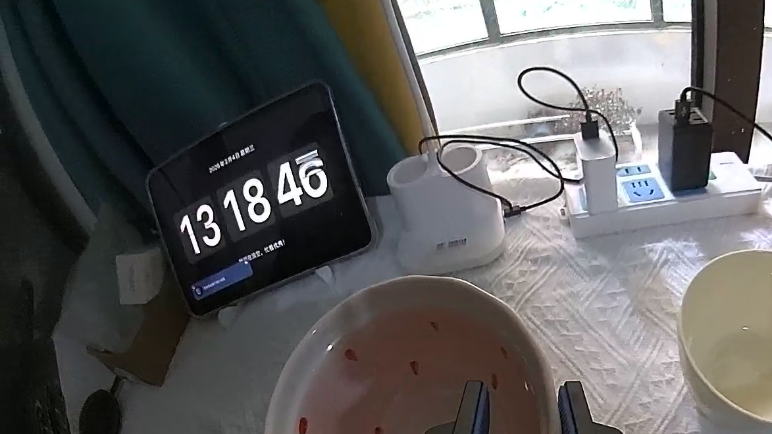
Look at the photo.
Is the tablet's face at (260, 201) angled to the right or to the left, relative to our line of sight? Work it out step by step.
Normal (right, down, forward): (-0.13, 0.11, -0.99)
Result: To the left.
